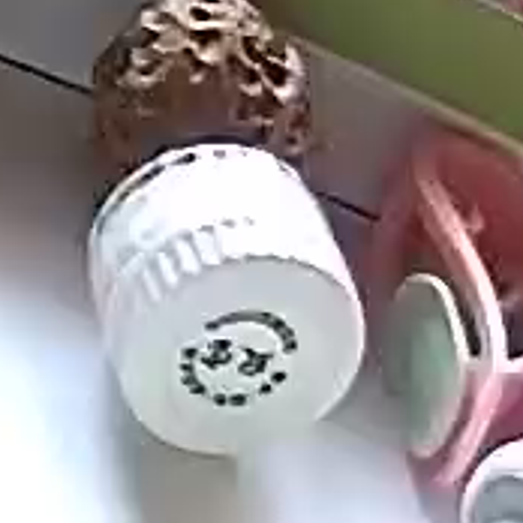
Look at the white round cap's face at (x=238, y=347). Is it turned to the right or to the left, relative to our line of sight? To the right
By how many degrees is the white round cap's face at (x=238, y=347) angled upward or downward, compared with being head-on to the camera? Downward by 41 degrees
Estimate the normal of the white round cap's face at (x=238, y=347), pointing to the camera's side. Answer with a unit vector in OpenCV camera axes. (0.25, 0.60, -0.76)
